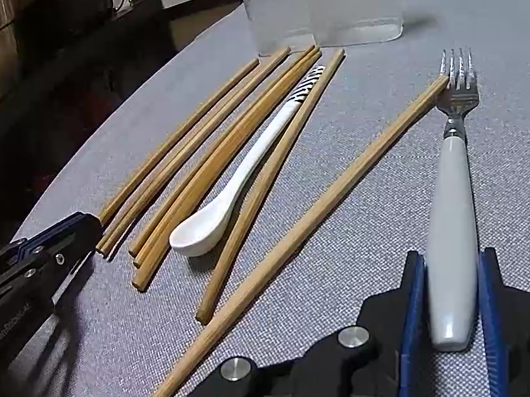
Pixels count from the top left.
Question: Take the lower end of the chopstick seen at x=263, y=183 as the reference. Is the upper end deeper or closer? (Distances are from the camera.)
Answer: Deeper

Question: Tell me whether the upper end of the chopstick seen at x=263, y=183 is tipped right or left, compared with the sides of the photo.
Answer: Right

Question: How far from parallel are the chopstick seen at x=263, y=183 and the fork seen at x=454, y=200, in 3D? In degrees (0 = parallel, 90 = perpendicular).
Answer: 3 degrees

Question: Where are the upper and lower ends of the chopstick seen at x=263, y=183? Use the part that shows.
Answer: x=343, y=50 and x=199, y=322

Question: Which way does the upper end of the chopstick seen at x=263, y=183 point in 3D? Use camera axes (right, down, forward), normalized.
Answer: [0.36, -0.68, 0.64]

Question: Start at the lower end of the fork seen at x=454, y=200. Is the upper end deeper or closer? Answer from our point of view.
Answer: Deeper

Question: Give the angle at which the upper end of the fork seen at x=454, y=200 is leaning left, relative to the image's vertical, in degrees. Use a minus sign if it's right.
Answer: -2

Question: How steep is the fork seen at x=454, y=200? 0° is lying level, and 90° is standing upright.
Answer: 4 degrees

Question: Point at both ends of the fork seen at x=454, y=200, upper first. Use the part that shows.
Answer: x=458, y=49 and x=449, y=351

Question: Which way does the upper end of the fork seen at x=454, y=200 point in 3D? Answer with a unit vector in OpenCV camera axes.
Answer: [0.39, -0.64, 0.66]

